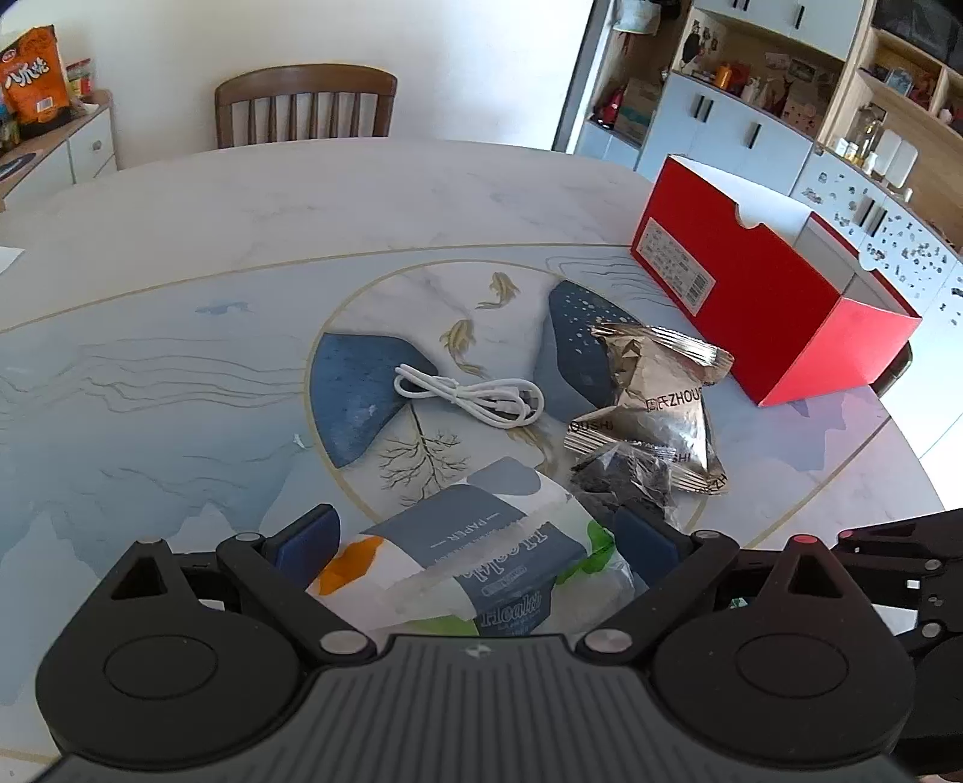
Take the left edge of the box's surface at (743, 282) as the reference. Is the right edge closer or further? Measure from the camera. closer
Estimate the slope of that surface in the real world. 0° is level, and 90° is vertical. 90°
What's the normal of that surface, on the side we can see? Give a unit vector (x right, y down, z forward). x=-0.93, y=0.09, z=-0.34
